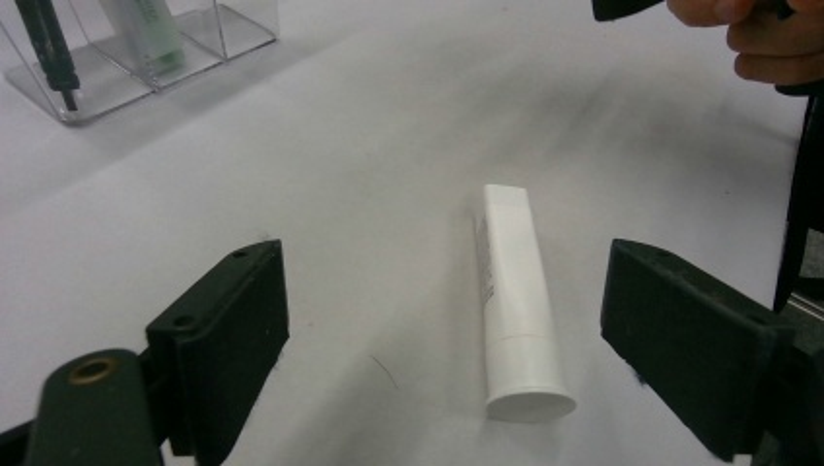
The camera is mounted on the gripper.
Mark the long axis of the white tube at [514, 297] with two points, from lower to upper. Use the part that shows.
[530, 422] and [499, 183]

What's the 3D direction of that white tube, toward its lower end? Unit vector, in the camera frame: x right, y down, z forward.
x=-0.05, y=0.74, z=-0.67

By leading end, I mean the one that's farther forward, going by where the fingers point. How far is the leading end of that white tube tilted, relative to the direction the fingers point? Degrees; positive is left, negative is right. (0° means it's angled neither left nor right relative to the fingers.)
-3

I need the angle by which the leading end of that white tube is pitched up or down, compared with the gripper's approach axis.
30° up.

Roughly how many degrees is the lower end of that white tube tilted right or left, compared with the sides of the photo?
7° right.

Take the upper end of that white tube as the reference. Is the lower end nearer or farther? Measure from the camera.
Nearer.

